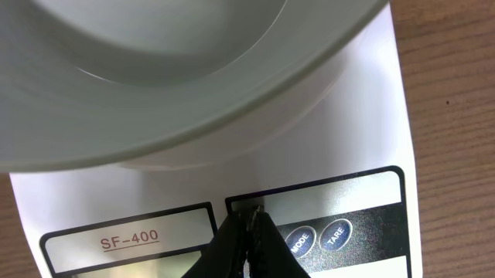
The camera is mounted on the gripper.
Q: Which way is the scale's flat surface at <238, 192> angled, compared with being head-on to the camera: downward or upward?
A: Down
